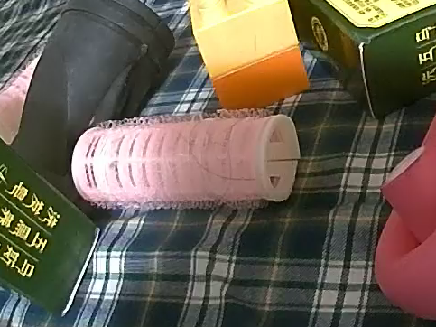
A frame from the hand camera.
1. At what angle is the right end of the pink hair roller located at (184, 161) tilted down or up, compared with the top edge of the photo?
up by 5 degrees
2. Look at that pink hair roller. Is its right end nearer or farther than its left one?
nearer
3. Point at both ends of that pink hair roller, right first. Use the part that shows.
(299, 154) and (72, 172)
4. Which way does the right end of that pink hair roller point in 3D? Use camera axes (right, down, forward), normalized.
(0.87, -0.04, -0.49)
